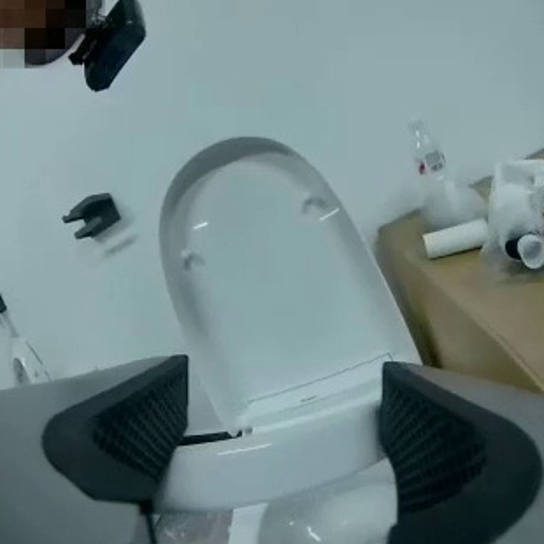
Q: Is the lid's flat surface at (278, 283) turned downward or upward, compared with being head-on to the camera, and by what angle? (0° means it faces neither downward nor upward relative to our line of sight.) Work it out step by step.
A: Normal (right, down, forward): [-0.19, 0.16, -0.97]
Result: 12 deg downward
